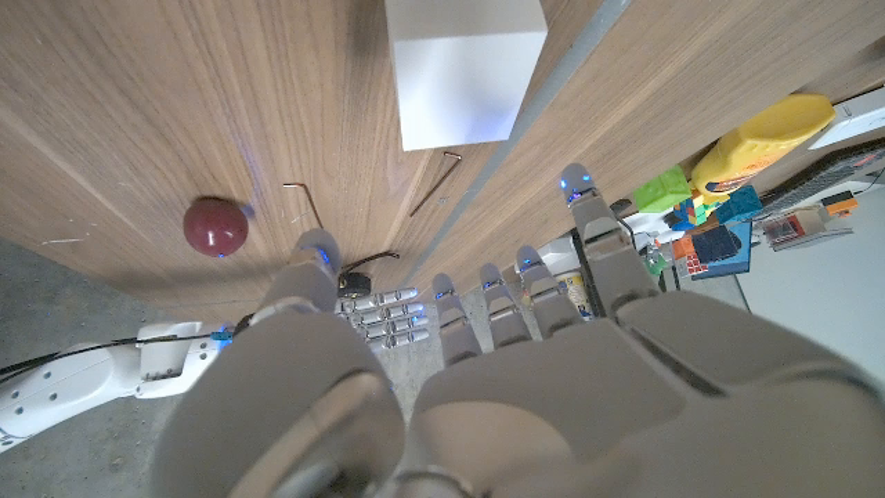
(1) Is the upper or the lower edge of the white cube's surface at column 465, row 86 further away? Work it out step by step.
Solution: Normal (right, down, forward): (0.17, 0.92, -0.35)
Result: lower
